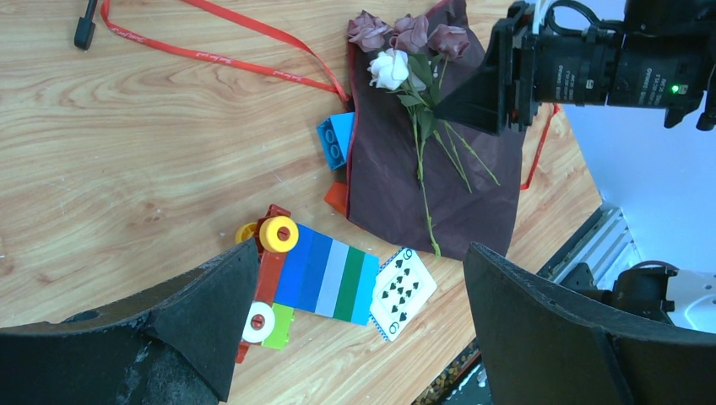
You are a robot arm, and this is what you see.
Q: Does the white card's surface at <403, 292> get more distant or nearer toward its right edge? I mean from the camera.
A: more distant
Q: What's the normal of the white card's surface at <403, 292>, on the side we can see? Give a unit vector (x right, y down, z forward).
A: [0.54, -0.20, -0.82]
